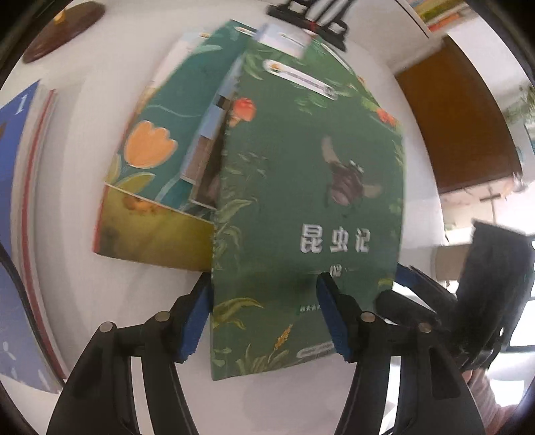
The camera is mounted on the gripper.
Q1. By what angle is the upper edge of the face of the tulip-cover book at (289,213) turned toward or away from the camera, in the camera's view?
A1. toward the camera by 2 degrees

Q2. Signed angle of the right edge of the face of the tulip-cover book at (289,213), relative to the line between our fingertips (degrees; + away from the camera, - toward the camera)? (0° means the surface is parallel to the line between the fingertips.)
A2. 22

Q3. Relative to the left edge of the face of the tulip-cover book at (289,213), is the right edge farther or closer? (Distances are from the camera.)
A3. farther

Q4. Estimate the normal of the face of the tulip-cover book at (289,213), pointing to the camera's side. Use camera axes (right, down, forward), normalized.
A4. (0.40, 0.04, -0.92)

